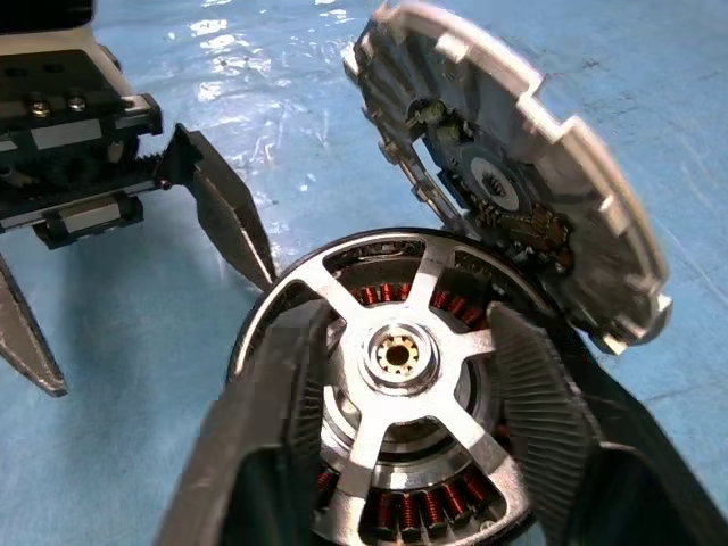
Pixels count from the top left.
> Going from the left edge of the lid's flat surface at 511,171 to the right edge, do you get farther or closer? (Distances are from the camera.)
closer
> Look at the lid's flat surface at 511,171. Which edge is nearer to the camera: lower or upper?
upper
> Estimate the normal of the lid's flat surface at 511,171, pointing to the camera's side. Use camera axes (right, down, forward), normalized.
(-0.76, 0.65, 0.00)
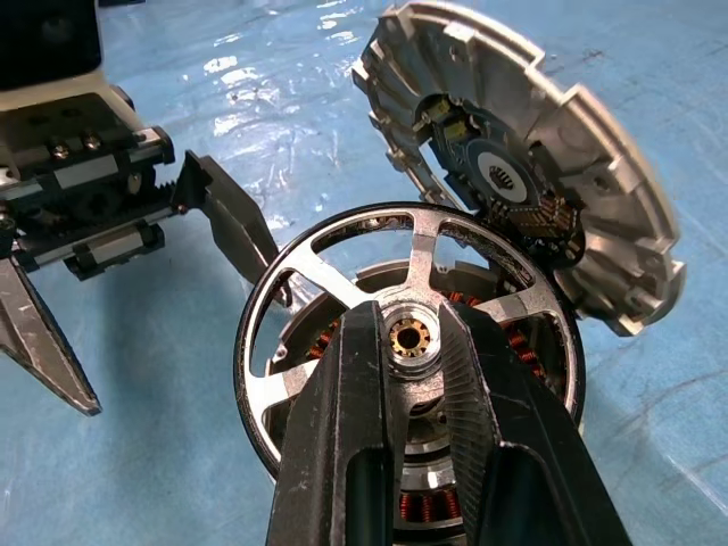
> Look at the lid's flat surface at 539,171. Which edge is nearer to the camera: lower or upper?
upper
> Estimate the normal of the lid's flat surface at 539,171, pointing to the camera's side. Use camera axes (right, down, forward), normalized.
(-0.79, 0.60, -0.16)
